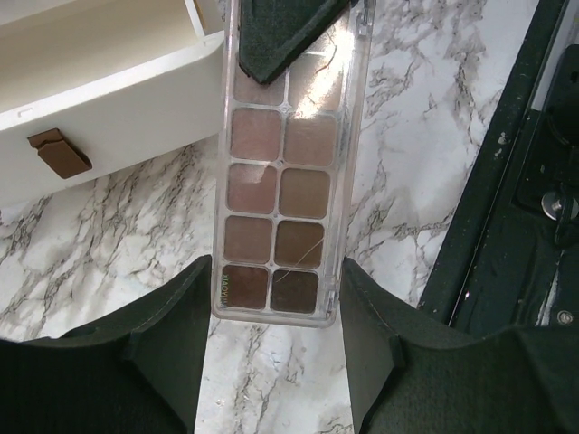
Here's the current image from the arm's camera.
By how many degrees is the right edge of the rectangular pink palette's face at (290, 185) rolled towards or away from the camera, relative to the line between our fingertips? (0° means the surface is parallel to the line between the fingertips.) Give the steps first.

Normal (right, down, forward): x=-0.04, y=0.09, z=-0.99
Line between the fingertips: x=1.00, y=0.00, z=-0.01
Result: 2° towards

